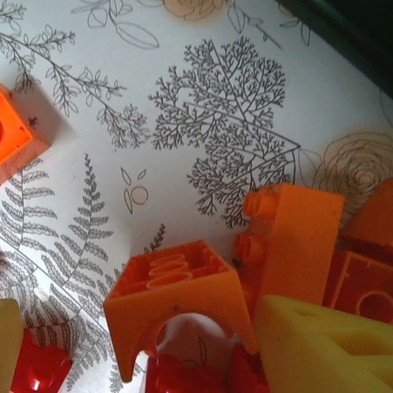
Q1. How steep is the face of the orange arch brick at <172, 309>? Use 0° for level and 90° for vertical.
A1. 9°

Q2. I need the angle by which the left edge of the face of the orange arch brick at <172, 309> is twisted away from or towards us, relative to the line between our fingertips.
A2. away from us by 6°

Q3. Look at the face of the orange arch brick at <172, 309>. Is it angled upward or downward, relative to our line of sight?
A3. downward

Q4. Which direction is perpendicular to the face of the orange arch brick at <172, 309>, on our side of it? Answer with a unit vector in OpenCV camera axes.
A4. x=0.08, y=0.14, z=-0.99

